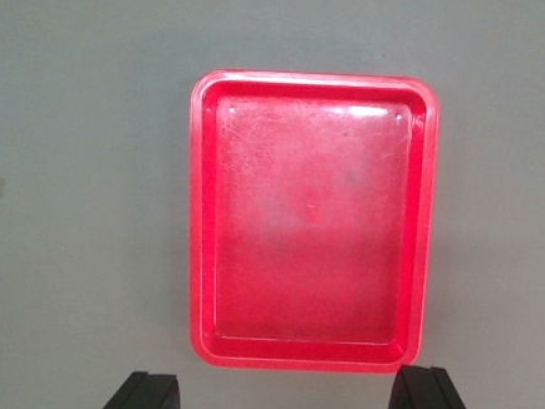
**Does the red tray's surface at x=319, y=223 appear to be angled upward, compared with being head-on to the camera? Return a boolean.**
False

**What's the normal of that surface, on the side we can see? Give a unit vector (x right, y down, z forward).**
(-0.10, 0.11, -0.99)

